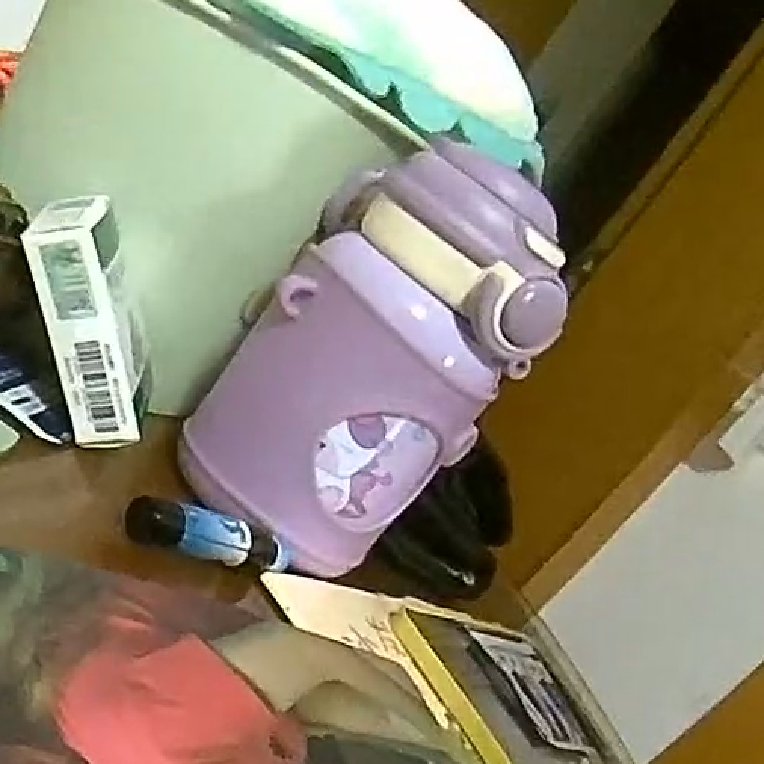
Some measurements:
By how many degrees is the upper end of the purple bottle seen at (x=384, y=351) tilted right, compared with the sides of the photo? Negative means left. 35
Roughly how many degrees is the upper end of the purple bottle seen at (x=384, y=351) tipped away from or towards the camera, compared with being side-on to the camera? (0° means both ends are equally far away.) Towards by 4 degrees.
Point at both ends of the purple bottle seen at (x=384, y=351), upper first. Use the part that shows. (x=509, y=166) and (x=252, y=539)
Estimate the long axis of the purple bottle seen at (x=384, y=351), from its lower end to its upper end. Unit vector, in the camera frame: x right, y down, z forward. [0.59, -0.80, -0.10]
